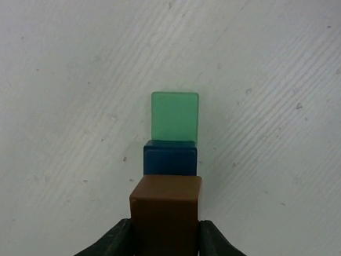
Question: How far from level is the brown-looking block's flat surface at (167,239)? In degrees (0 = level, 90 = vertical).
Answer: 8 degrees.

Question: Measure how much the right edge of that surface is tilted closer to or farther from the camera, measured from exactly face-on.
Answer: Closer by 9 degrees.

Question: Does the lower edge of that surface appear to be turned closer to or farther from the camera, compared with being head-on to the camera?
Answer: Farther.

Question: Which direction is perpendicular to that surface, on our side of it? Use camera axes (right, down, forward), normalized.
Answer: x=-0.13, y=0.19, z=-0.97

